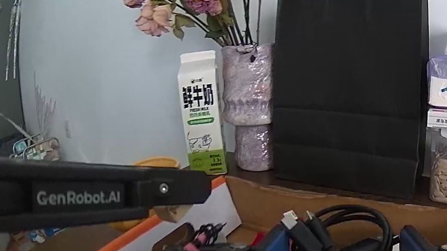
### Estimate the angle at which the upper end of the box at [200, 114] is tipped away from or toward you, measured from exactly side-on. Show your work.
Ends: upper [194, 52]; lower [209, 176]
Axis, lower to upper (right, down, forward): x=-0.13, y=-0.98, z=-0.18
Result: toward by 8 degrees

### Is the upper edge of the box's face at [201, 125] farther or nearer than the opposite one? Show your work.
Normal (right, down, forward): x=-0.06, y=0.20, z=-0.98
Result: nearer

